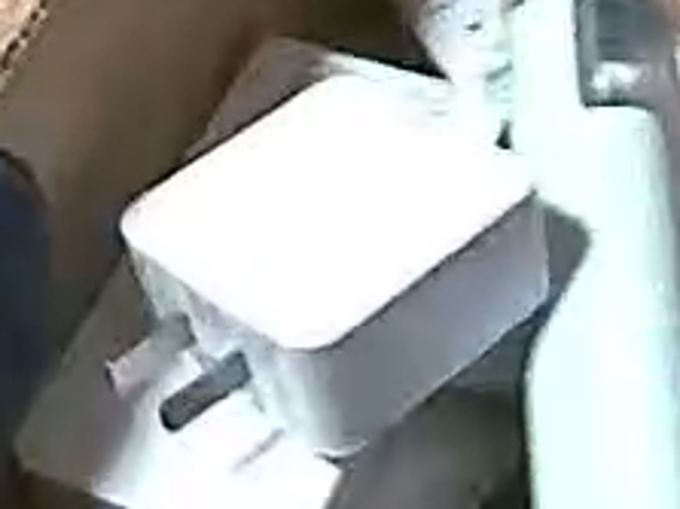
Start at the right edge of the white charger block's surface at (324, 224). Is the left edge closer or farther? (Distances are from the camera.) farther
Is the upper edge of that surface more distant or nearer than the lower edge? more distant
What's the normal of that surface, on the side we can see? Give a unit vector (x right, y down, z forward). x=-0.11, y=-0.70, z=-0.70
